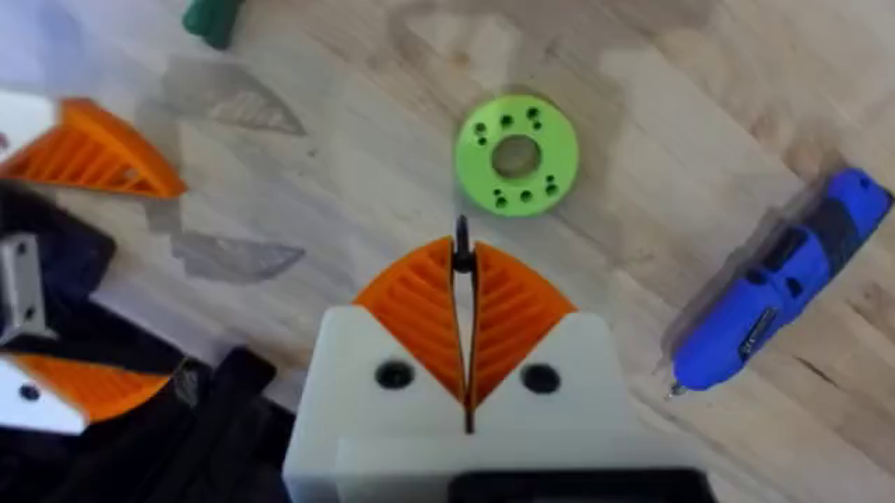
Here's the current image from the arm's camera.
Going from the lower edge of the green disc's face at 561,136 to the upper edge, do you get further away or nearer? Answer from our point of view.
Nearer
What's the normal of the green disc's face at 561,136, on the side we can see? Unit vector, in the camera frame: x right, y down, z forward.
x=-0.06, y=0.42, z=-0.90
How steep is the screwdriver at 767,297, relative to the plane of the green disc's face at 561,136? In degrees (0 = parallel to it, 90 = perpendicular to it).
2°
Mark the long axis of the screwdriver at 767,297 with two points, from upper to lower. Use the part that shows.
882,181 and 667,397
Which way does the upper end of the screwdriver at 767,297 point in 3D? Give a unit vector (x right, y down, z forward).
x=0.52, y=-0.77, z=-0.36
